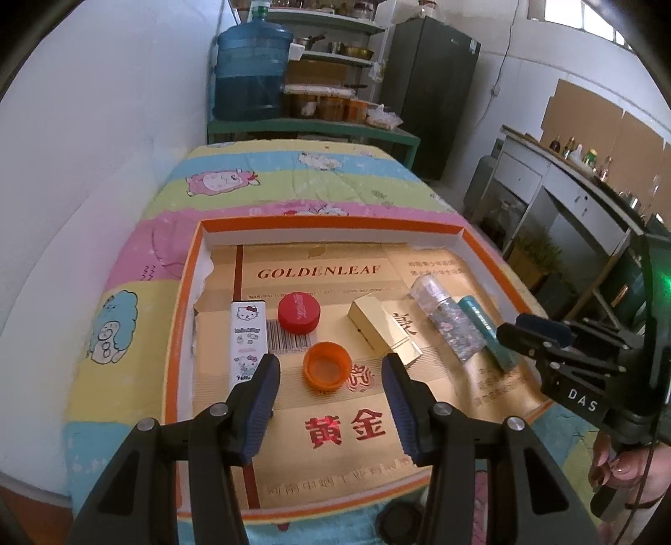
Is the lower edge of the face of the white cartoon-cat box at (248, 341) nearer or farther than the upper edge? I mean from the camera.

Nearer

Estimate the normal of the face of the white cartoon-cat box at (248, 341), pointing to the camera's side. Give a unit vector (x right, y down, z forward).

(0.23, -0.68, -0.69)

